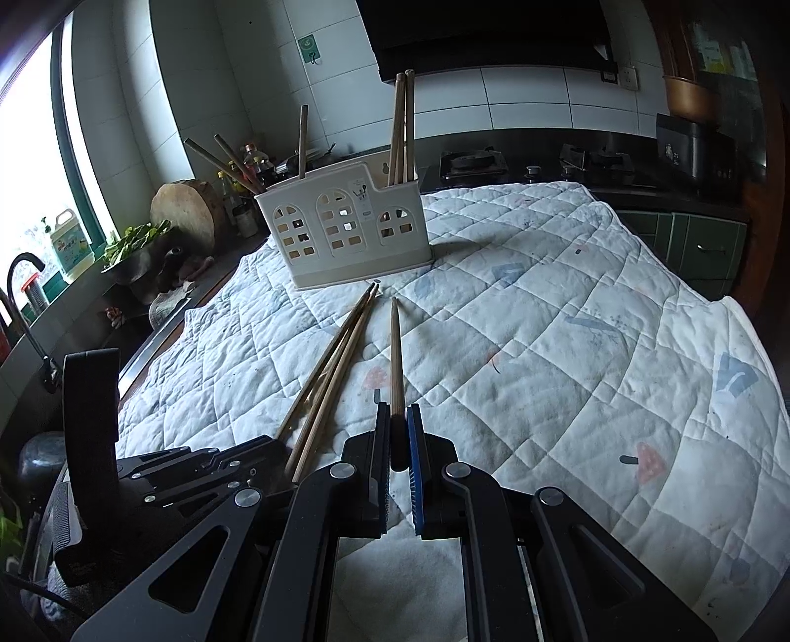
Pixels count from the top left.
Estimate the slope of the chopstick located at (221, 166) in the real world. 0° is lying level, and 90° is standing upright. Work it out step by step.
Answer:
Ends: right (259, 194); left (184, 139)
Axis, left to right (right, down, forward): x=0.49, y=0.34, z=0.80
Up: x=-0.23, y=-0.78, z=-0.58
Result: 58°
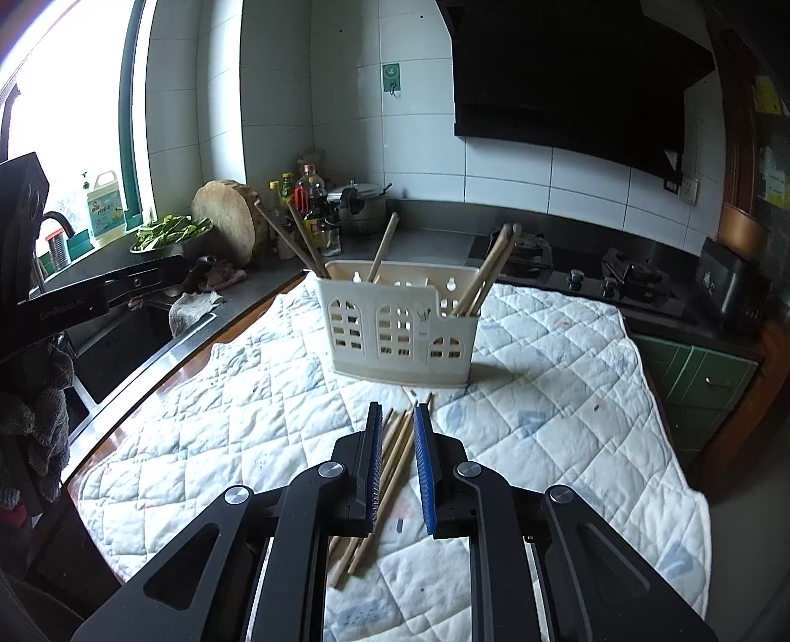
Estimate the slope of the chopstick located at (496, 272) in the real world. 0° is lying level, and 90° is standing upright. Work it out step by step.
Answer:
Ends: upper (522, 226); lower (468, 317)
Axis, lower to upper (right, down, forward): x=0.09, y=-0.47, z=-0.88
Up: x=-0.03, y=-0.86, z=-0.51
Result: 58°
